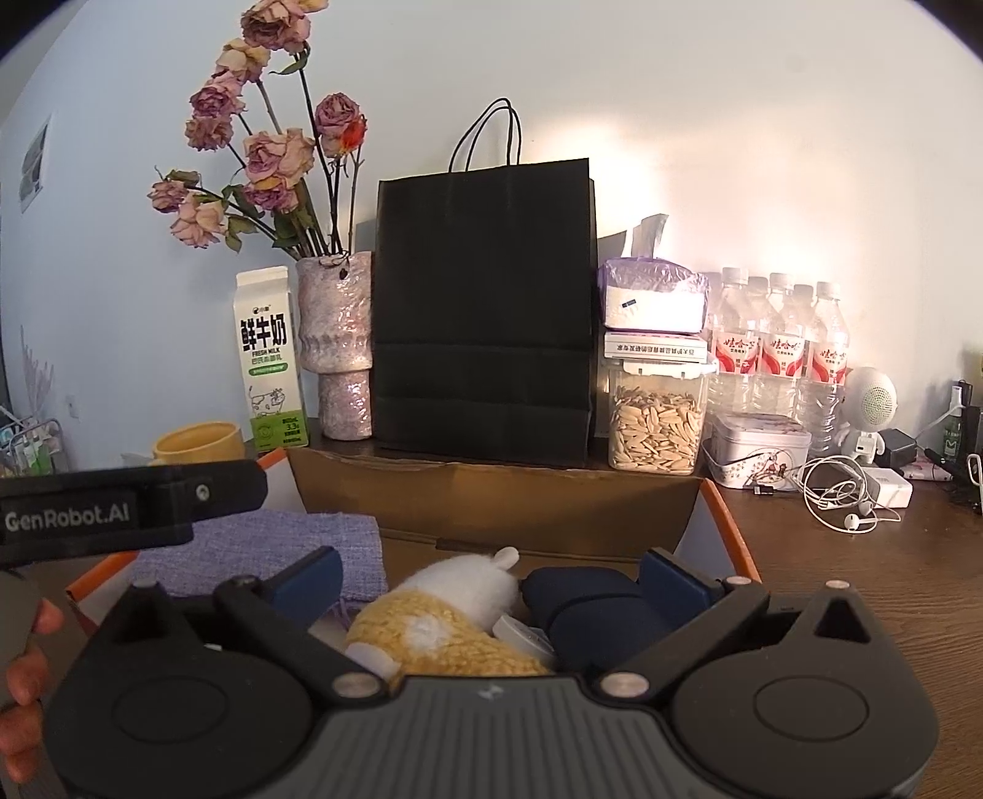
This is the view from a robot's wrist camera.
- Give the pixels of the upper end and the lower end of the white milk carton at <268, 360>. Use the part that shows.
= <257, 269> and <285, 449>
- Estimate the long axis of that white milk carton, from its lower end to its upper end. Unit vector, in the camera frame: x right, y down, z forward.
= (-0.08, -0.97, -0.24)
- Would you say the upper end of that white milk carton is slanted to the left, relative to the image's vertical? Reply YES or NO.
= YES
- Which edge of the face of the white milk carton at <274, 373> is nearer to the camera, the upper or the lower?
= upper
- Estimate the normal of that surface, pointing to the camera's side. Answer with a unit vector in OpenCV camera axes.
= (0.37, 0.20, -0.91)
